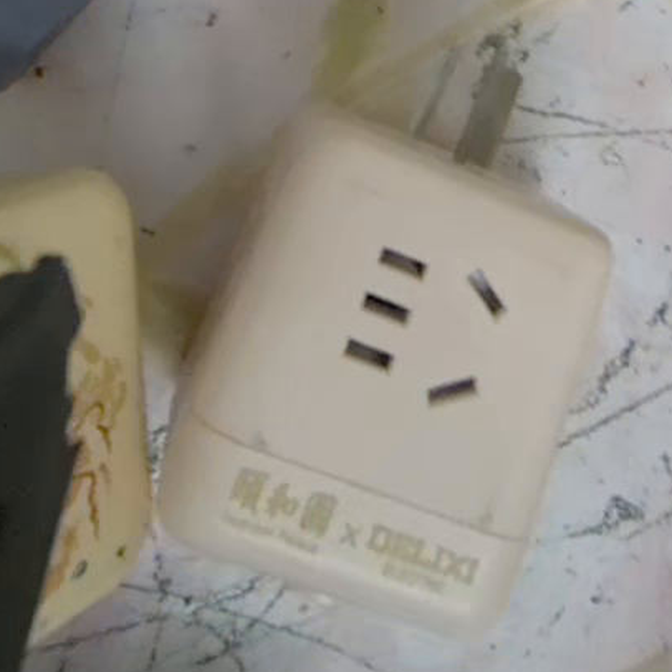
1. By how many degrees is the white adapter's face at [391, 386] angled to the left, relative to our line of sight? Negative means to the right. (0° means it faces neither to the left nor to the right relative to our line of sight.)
-10
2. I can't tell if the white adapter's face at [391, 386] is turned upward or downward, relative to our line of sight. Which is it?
Downward
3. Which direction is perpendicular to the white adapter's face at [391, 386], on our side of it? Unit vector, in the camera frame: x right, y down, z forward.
(0.12, 0.23, -0.97)
